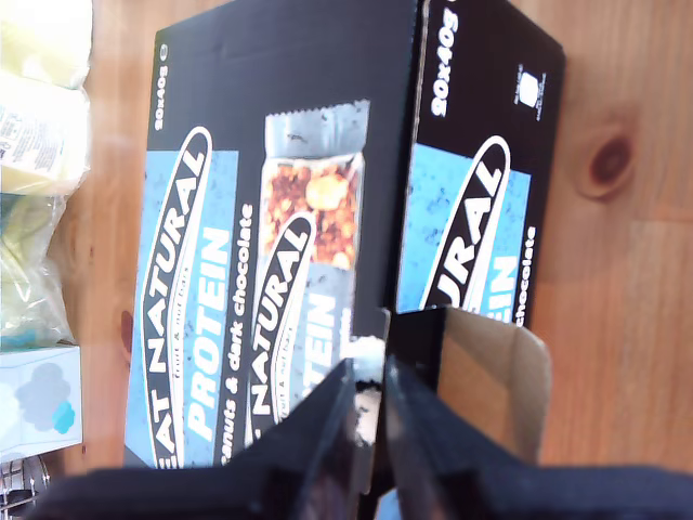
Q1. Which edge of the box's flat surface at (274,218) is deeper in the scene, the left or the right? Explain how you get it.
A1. Normal (right, down, forward): (-0.69, -0.02, -0.73)
Result: left

